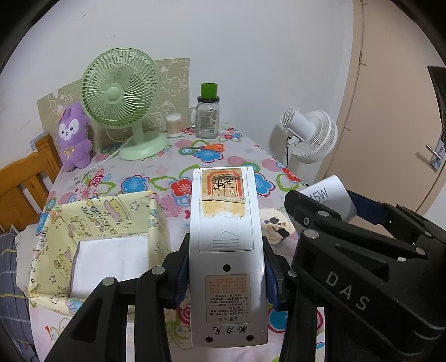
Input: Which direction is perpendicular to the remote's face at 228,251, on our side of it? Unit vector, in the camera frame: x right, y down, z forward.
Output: (-0.01, -0.54, -0.84)
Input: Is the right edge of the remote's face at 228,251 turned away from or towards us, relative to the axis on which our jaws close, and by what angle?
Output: towards us by 1 deg
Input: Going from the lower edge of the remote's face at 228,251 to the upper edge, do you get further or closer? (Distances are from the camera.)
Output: further
